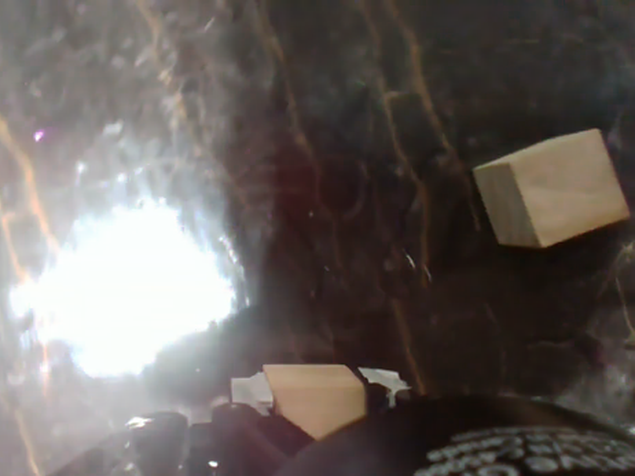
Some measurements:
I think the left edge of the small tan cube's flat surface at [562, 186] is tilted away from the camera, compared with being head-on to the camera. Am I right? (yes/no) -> No
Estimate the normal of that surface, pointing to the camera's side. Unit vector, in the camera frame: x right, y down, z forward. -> (0.16, 0.01, -0.99)
